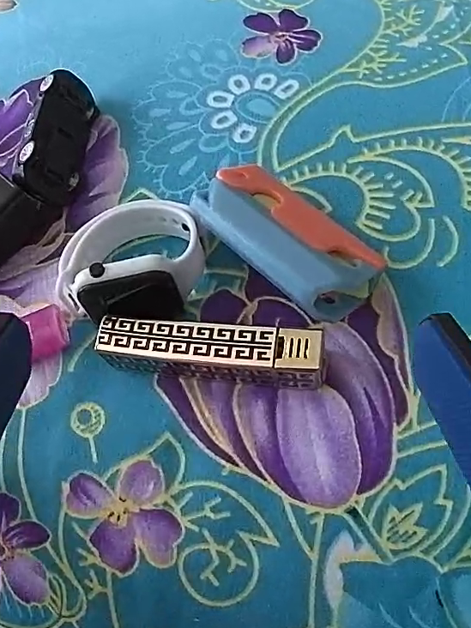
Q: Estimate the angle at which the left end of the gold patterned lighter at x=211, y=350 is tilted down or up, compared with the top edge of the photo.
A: 6 degrees up.
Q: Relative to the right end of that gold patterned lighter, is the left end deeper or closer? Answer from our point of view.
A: Deeper.
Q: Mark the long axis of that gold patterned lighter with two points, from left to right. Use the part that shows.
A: x=95, y=335 and x=327, y=359
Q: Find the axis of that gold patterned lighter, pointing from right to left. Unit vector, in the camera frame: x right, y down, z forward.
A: [-0.98, -0.08, 0.19]
